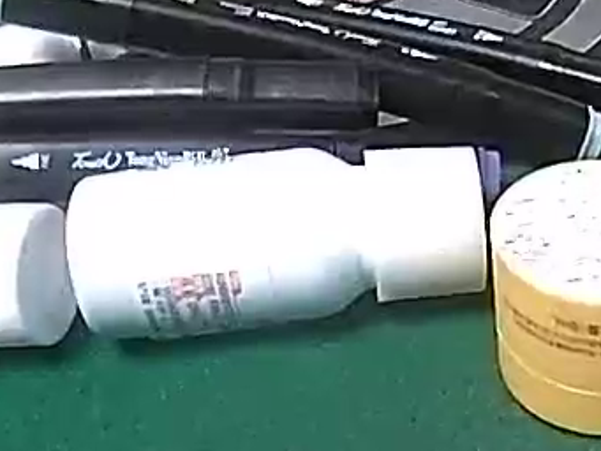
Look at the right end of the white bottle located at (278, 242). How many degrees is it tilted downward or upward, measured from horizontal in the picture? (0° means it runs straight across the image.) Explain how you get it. Ends: right (486, 206); left (71, 284)
Result: Up by 11°
